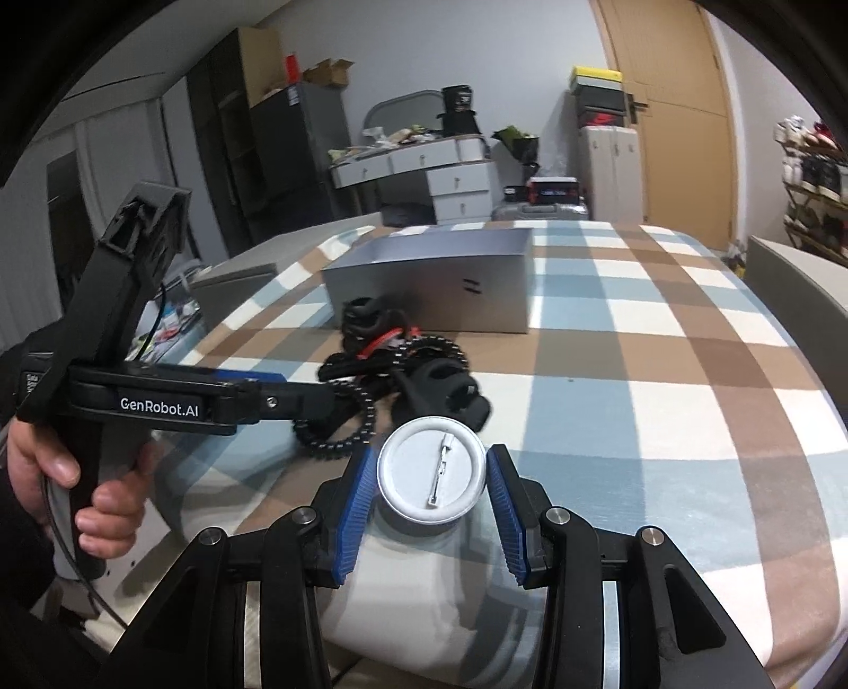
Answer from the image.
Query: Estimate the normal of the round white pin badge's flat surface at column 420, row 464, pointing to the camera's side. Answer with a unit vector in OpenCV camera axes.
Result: (-0.16, -0.59, -0.79)
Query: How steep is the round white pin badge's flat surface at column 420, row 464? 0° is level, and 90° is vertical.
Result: 22 degrees.
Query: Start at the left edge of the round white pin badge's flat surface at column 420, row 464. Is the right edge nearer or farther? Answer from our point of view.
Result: Nearer.
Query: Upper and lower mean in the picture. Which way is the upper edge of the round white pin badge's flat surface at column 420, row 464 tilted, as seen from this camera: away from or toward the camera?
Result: Away from the camera.
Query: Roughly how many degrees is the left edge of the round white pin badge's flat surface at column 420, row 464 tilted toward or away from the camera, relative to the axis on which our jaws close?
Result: Away from the camera by 8 degrees.
